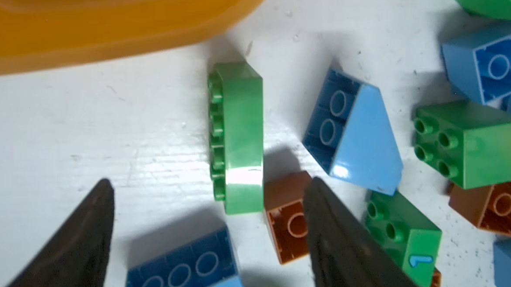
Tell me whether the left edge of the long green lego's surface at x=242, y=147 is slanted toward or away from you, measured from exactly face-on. toward me
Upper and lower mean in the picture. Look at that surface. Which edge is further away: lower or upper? the lower edge
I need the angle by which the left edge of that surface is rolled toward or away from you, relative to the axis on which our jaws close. 5 degrees toward me
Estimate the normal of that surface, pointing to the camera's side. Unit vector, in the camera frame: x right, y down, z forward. [0.25, 0.45, -0.86]
